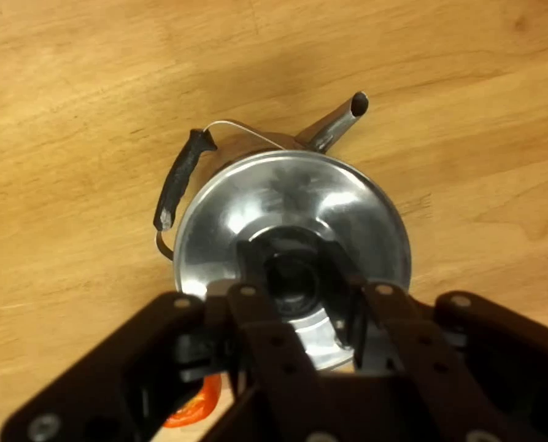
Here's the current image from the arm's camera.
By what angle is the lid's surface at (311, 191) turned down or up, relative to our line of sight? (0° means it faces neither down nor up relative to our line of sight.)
Down by 5°.

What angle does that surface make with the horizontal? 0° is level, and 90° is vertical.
16°.

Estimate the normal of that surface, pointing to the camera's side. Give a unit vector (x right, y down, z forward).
x=0.02, y=0.14, z=-0.99

